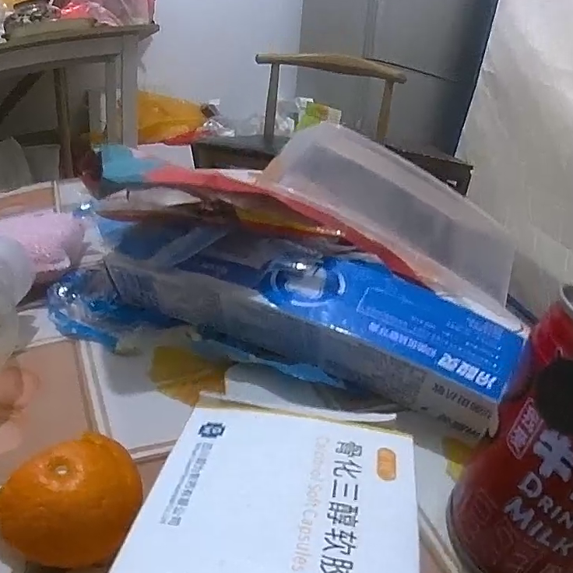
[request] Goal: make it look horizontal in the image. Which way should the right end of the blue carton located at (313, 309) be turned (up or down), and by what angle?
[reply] Turn it up by 20°
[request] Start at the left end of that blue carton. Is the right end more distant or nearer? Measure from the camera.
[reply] Nearer
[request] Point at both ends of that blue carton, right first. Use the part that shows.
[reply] (509, 395) and (106, 251)
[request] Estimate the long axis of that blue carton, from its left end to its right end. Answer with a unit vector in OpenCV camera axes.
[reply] x=0.91, y=0.30, z=-0.28
